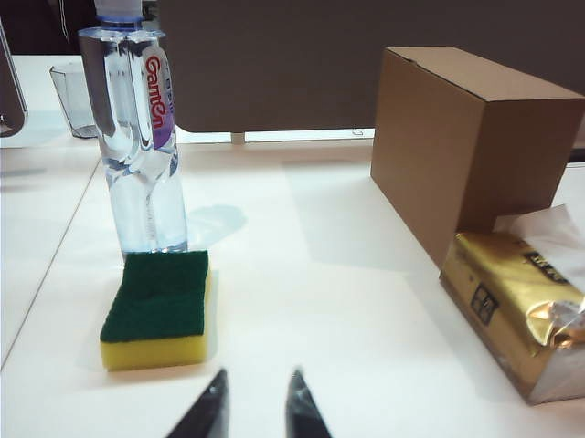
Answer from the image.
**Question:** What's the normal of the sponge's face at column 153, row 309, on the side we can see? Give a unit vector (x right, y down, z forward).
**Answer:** x=0.07, y=-0.88, z=-0.48

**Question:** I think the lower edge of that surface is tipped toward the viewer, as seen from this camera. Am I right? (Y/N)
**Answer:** Y

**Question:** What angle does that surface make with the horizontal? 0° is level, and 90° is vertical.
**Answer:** 3°.

